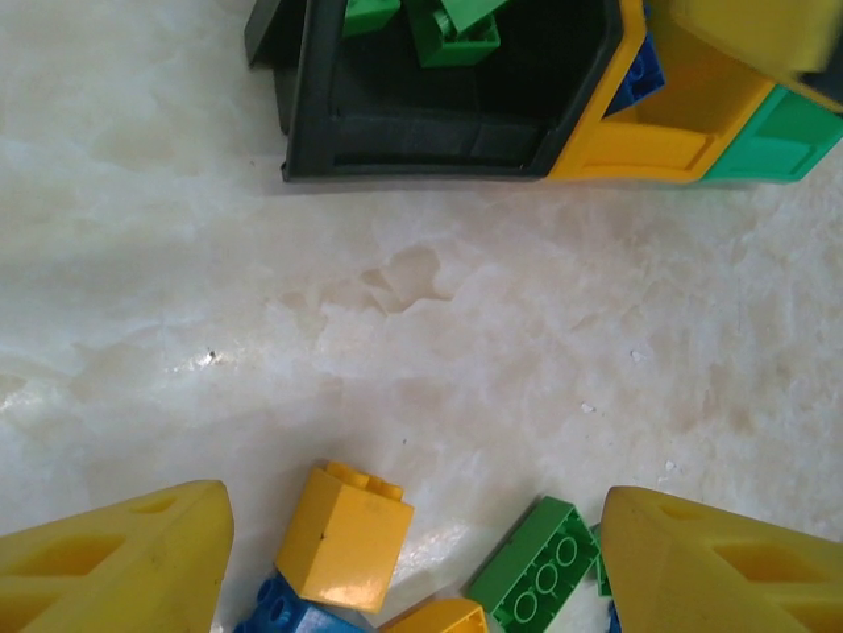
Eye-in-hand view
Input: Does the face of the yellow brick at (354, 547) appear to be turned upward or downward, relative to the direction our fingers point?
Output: up
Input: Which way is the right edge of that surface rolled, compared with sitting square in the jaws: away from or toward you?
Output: away
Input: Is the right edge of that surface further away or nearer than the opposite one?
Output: further away
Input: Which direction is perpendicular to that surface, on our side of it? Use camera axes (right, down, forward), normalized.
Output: x=0.51, y=-0.07, z=-0.86
